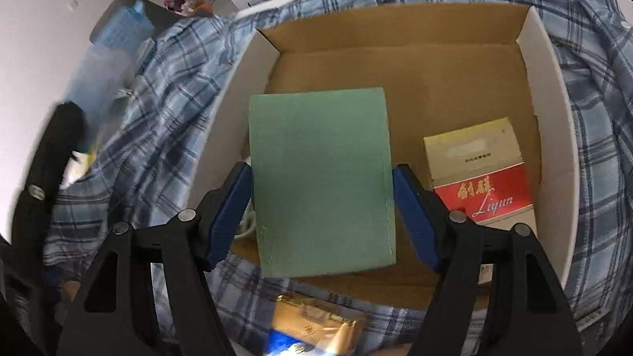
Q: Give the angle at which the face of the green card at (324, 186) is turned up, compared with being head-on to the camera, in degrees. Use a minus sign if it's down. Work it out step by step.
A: Normal (right, down, forward): (0.03, 0.09, -1.00)
Result: -7
